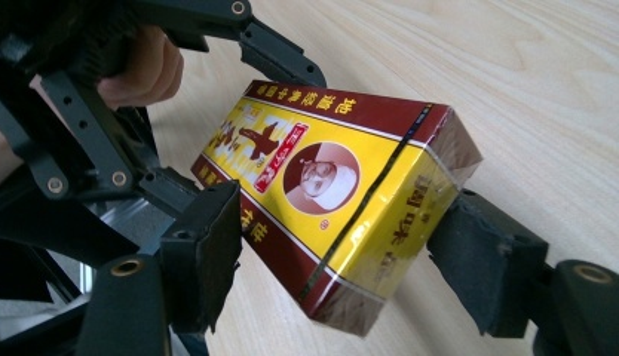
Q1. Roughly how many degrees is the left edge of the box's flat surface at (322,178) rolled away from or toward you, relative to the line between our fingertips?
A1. 42° away from me

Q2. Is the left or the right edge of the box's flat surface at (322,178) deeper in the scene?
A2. the left edge

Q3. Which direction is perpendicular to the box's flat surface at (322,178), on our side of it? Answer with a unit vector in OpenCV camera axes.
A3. (-0.65, -0.44, -0.62)

